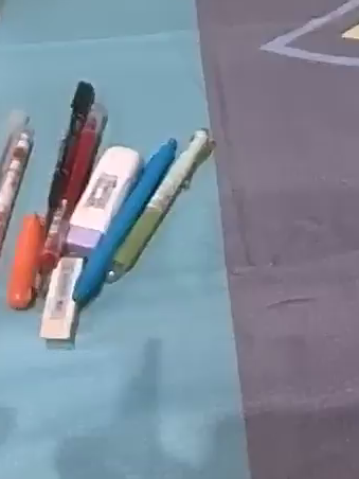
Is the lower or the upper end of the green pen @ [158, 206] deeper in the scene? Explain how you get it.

Ends: upper [207, 131]; lower [109, 279]
Axis, lower to upper (right, down, forward): [0.43, -0.73, 0.53]
Result: The upper end.

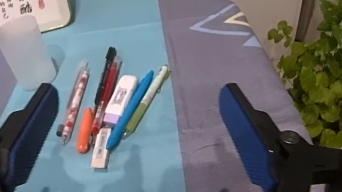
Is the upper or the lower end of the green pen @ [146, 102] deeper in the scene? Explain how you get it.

Ends: upper [167, 65]; lower [124, 138]
Axis, lower to upper (right, down, forward): [0.36, -0.72, 0.59]
Result: The upper end.

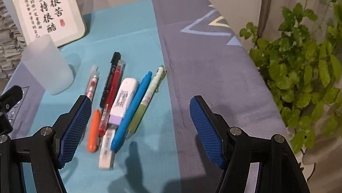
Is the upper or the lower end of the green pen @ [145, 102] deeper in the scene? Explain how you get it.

Ends: upper [163, 66]; lower [126, 138]
Axis, lower to upper (right, down, forward): [0.33, -0.81, 0.49]
Result: The upper end.

